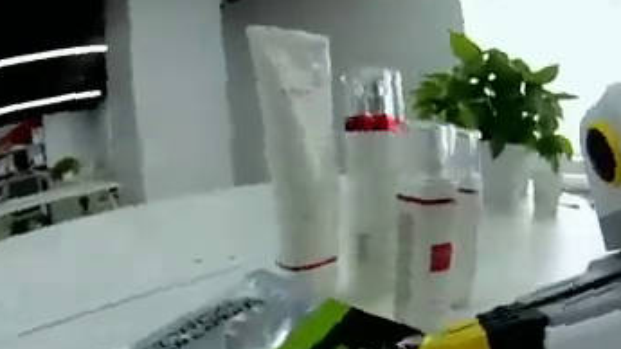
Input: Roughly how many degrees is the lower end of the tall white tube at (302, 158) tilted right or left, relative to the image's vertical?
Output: 6° right.
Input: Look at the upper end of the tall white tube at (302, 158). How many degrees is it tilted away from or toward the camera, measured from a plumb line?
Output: 2° away from the camera.
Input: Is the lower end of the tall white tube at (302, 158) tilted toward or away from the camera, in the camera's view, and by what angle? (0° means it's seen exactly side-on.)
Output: 1° away from the camera.
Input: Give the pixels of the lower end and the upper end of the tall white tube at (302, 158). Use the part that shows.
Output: (314, 297) and (286, 21)
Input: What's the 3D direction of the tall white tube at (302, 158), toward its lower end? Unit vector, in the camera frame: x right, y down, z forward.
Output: x=0.08, y=0.99, z=0.06
